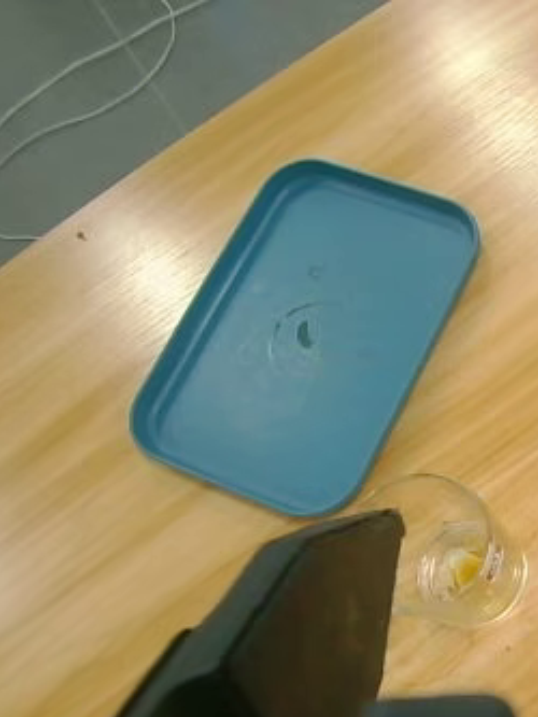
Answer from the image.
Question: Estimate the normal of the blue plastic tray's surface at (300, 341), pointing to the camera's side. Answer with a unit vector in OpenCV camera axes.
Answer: x=-0.52, y=-0.45, z=-0.73

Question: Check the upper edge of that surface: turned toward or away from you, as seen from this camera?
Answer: Away from me.

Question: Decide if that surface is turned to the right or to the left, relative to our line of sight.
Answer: To the left.

